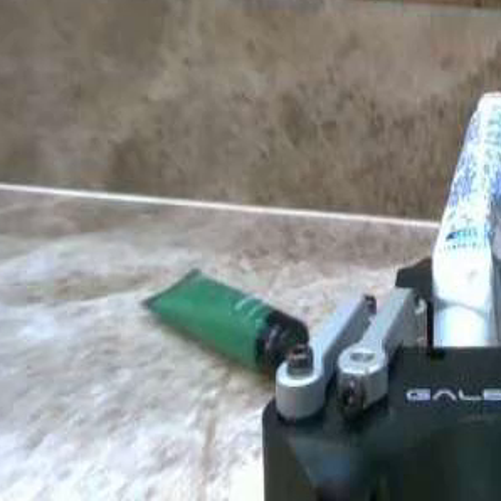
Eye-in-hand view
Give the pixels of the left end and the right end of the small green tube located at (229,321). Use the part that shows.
(150,286) and (304,354)
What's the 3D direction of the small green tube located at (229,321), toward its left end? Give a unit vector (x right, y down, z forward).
(-0.70, -0.21, 0.68)
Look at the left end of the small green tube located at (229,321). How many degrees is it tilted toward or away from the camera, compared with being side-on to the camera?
away from the camera by 44°
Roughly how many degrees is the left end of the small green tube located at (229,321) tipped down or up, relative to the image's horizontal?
up by 24°
